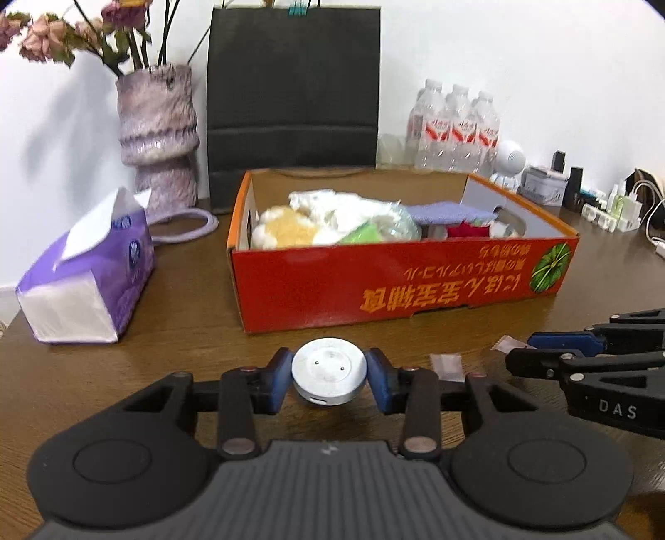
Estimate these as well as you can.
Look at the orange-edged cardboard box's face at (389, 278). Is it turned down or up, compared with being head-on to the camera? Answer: down
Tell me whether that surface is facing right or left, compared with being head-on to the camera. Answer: right
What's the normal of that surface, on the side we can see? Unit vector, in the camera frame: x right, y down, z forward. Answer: x=0.19, y=0.56, z=-0.81
